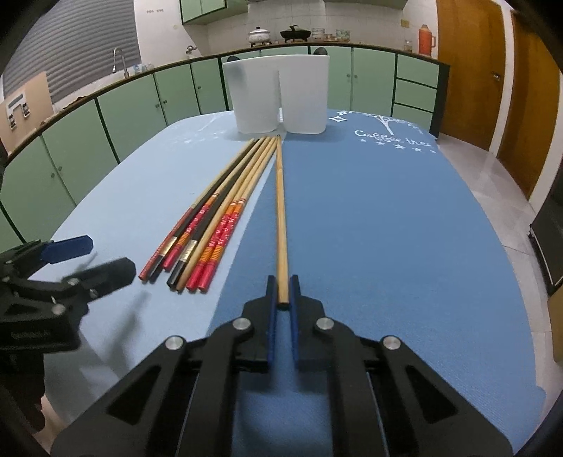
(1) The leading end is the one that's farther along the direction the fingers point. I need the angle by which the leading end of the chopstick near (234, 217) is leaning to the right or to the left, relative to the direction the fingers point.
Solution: Right by 13°
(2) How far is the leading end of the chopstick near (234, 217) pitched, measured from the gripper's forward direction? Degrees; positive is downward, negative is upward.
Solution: -32
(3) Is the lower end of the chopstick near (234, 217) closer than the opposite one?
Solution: Yes
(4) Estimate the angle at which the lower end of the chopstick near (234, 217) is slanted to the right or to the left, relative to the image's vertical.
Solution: Left by 26°
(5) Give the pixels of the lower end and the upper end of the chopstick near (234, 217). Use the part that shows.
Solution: (200, 291) and (272, 146)
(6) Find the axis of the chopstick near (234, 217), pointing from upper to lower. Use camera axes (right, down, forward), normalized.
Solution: [-0.19, 0.71, -0.68]
